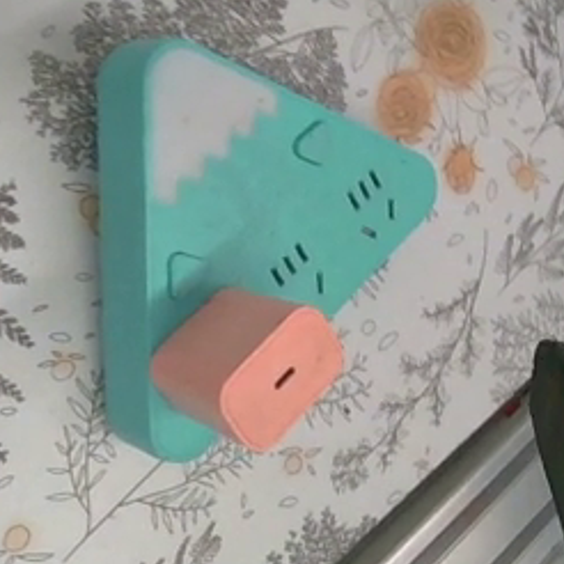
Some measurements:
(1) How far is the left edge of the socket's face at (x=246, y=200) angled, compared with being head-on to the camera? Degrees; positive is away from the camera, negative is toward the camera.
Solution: -36
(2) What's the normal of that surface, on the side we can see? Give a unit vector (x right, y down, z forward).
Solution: (0.62, 0.12, -0.77)
